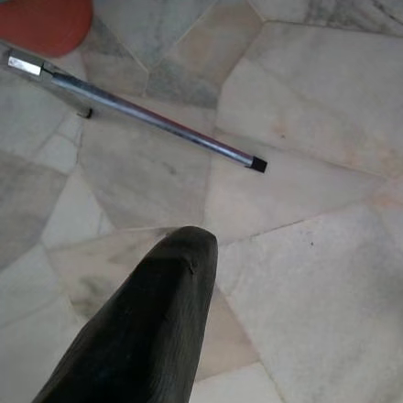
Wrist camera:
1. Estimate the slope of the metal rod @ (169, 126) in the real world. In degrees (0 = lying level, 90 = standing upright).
57 degrees
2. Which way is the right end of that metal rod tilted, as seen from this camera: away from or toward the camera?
Away
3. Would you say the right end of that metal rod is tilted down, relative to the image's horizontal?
Yes
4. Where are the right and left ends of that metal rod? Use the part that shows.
(265, 167) and (49, 74)
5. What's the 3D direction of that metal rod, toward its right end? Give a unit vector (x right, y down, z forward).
[0.83, 0.25, 0.51]
